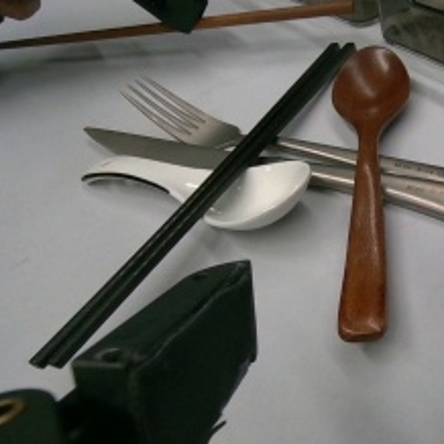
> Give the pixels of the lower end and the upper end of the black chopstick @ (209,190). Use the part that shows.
(43,369) and (349,41)
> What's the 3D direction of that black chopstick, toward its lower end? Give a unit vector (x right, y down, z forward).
[-0.52, 0.67, -0.52]
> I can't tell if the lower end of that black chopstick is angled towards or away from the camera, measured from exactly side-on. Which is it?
towards
